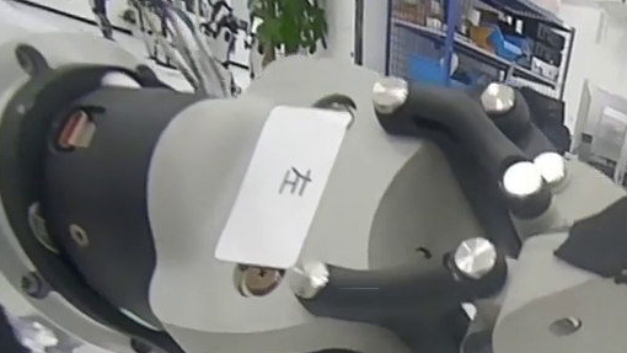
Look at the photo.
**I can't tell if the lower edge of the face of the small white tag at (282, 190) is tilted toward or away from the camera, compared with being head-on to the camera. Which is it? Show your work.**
Normal (right, down, forward): (-0.46, -0.63, -0.63)
Result: Toward

